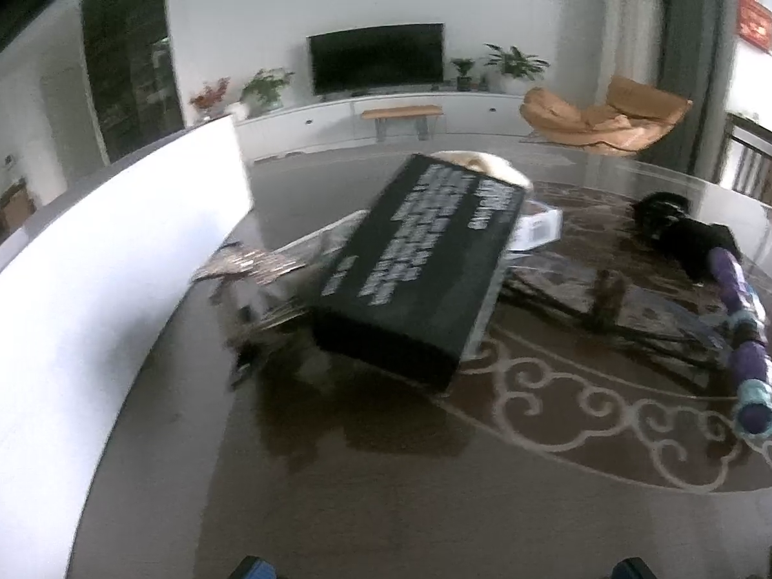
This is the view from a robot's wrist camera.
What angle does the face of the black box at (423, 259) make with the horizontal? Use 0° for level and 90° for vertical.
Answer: 22°
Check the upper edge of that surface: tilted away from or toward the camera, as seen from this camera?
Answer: Away
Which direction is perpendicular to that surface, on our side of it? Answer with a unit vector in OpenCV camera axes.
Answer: x=0.02, y=-0.60, z=-0.80
